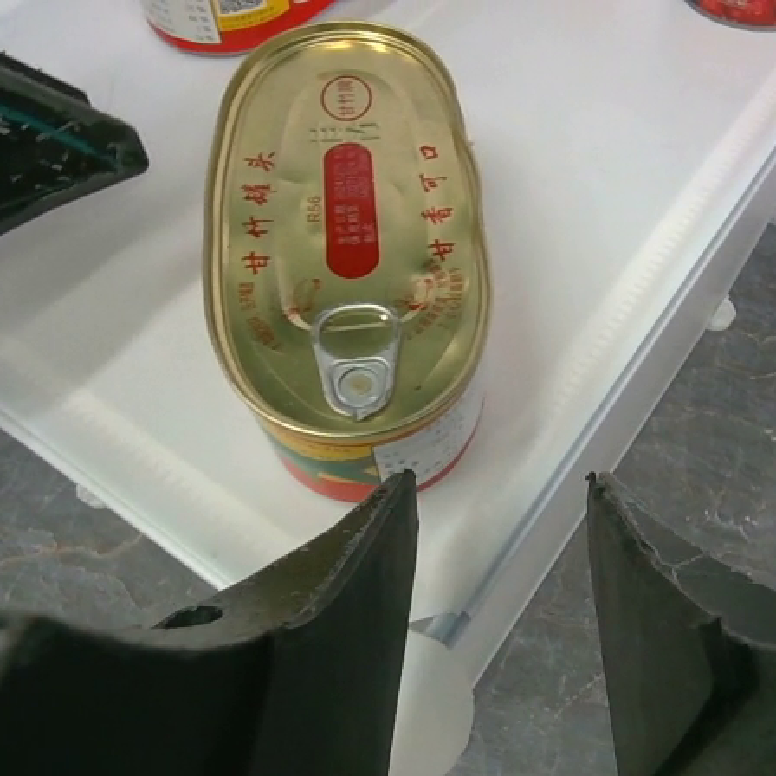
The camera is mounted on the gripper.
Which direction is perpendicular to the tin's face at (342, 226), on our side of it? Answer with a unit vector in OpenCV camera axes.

(-0.10, -0.34, -0.94)

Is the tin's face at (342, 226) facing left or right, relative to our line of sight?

Left

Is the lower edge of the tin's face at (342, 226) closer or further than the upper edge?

Closer

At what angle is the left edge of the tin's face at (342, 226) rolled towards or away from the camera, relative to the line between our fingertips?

3° towards

